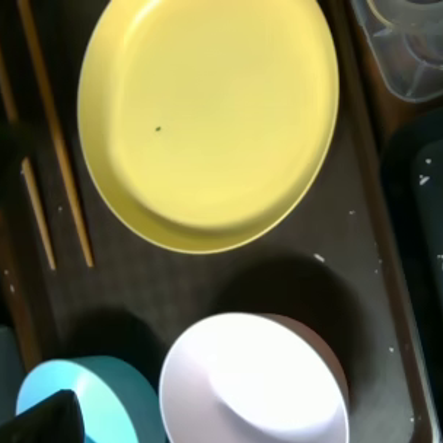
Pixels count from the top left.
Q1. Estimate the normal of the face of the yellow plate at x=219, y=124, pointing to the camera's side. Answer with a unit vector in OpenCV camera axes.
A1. x=-0.49, y=0.05, z=-0.87

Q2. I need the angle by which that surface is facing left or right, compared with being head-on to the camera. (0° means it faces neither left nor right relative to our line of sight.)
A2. 30° left

